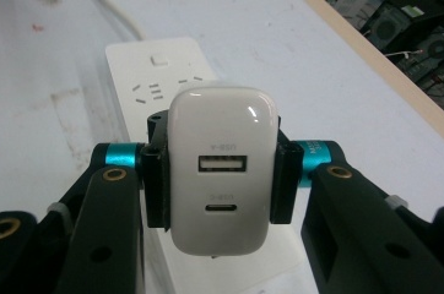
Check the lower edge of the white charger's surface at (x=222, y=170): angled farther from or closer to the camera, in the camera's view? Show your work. Normal (right, down, forward): [0.10, 0.21, -0.97]
Result: Farther from the camera.
